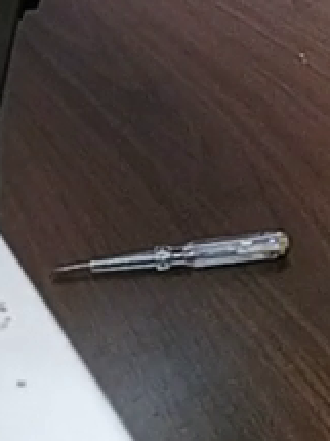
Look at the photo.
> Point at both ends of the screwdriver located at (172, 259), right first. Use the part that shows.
(290, 243) and (53, 272)
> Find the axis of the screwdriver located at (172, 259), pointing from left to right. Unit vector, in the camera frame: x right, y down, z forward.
[0.99, -0.12, -0.01]
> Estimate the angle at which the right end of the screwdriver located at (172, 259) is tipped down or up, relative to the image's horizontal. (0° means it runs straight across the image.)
7 degrees up
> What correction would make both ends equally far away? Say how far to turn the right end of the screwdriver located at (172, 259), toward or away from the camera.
turn it 1 degree away from the camera
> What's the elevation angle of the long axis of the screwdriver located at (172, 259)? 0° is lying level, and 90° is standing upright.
4 degrees
